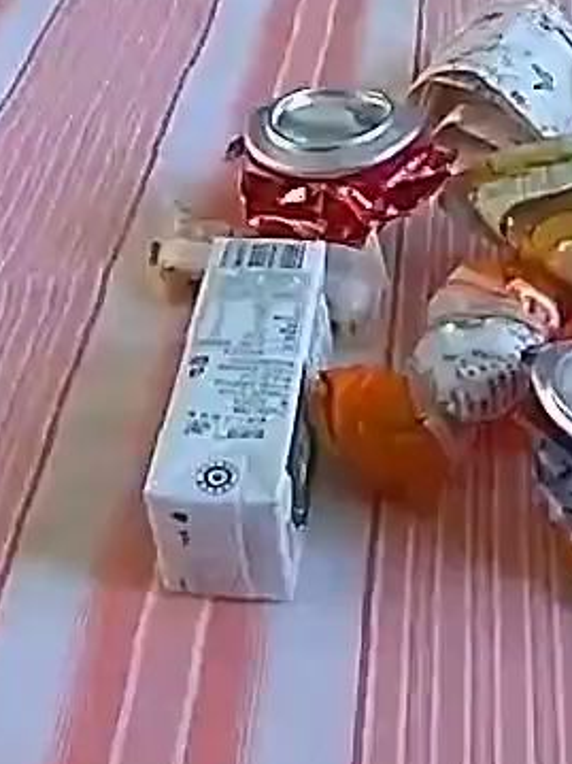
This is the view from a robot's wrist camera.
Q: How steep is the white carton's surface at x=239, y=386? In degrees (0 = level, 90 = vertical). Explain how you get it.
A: Normal (right, down, forward): [-0.09, -0.70, -0.70]
Up: [-0.09, -0.70, -0.70]
Result: 0 degrees
